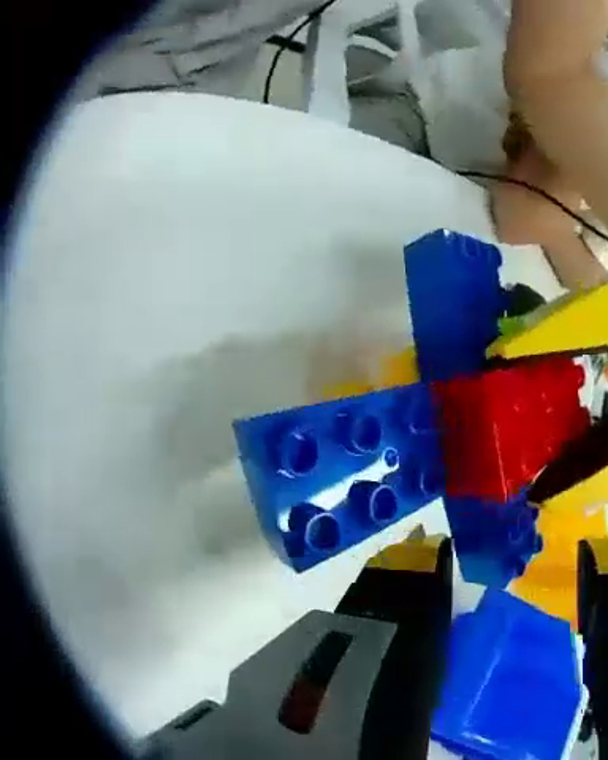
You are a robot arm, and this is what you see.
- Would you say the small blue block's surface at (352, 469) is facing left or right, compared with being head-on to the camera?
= Right.
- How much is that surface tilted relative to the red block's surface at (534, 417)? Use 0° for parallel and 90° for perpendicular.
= 6°.
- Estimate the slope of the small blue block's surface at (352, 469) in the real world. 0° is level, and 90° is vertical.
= 10°.
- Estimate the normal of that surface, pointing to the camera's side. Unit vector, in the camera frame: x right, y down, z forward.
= x=0.39, y=-0.06, z=-0.92
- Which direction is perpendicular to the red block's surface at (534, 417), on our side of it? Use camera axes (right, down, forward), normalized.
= x=0.30, y=-0.12, z=-0.95
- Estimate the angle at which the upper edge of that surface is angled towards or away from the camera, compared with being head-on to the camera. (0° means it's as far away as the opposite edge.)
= 6° away.
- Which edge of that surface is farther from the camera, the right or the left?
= Right.
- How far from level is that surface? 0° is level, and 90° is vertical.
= 15°.
